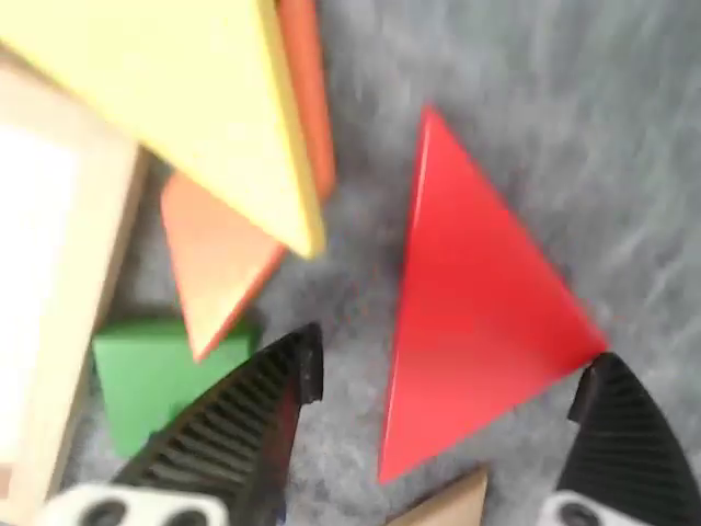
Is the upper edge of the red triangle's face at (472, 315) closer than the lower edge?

Yep.

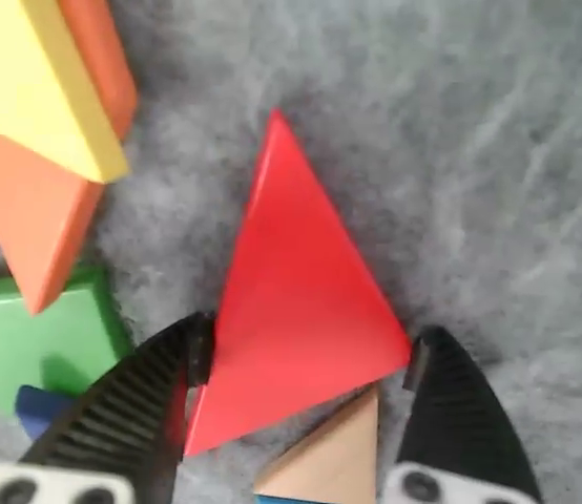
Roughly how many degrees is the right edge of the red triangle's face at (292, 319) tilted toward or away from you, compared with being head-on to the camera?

4° away.

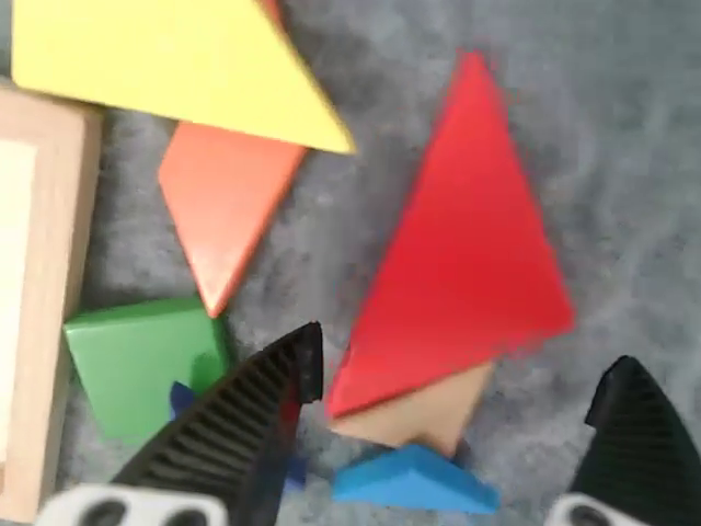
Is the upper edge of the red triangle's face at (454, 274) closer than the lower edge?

Yep.

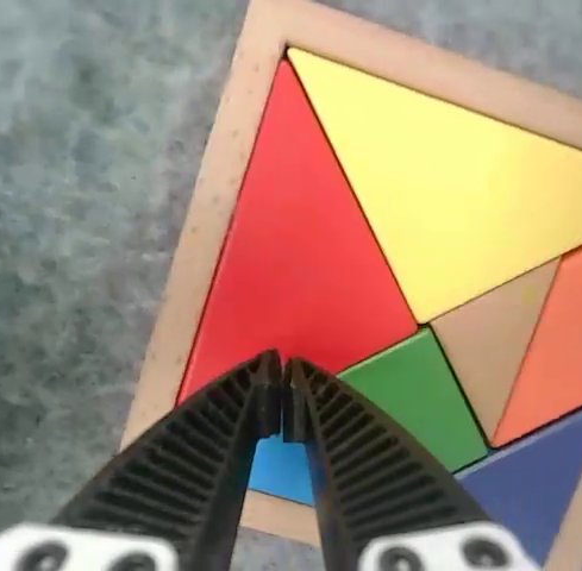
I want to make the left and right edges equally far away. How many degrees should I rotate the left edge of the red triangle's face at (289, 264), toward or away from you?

Turn it 3° toward me.

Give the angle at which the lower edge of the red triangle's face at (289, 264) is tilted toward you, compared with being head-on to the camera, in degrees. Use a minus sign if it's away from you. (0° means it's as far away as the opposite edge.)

-7

